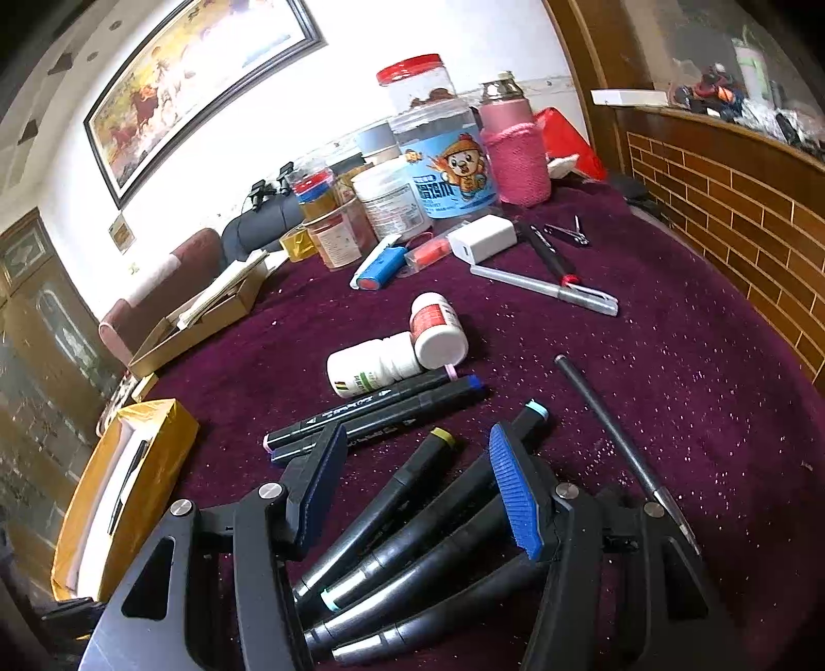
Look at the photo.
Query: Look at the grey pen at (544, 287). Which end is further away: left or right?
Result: The left end.
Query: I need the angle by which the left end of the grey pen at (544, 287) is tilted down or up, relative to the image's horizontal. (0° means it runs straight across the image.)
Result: Up by 15 degrees.
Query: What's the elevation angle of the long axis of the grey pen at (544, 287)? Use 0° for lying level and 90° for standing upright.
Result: 1 degree.
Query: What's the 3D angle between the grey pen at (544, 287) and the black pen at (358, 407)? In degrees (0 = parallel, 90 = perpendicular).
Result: 62 degrees.
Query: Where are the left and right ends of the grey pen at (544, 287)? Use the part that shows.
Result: (469, 269) and (618, 309)
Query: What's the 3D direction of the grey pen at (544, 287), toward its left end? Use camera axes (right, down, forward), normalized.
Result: [-0.59, -0.29, 0.75]
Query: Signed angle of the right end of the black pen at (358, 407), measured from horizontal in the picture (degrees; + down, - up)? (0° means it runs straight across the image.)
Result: -21
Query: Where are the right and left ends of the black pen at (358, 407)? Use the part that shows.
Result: (454, 369) and (262, 443)
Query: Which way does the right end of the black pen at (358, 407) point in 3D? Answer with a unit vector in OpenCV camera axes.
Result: [0.92, -0.38, -0.04]
